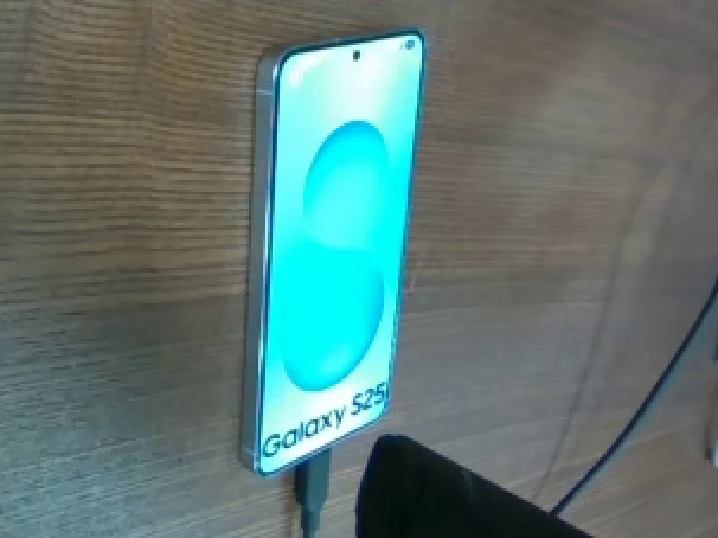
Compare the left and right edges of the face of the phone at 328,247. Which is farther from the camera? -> right
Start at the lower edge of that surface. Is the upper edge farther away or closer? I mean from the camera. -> closer
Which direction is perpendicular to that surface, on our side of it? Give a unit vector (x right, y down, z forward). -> (0.78, 0.30, -0.55)
